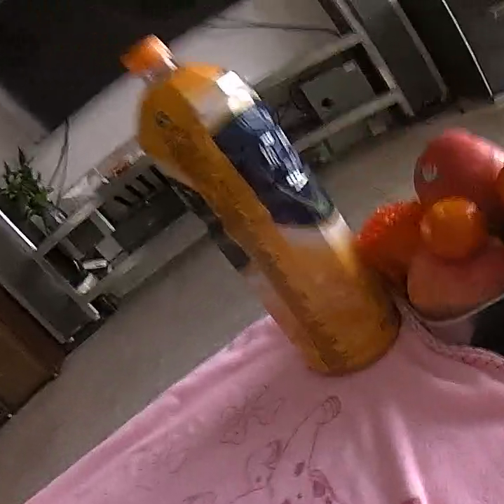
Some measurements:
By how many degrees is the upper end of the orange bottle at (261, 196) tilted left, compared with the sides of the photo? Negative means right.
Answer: 35
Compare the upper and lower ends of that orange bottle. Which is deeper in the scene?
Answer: the lower end
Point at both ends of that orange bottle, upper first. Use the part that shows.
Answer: (141, 40) and (370, 363)
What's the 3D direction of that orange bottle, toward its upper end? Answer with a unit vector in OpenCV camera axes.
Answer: [-0.55, -0.79, -0.28]
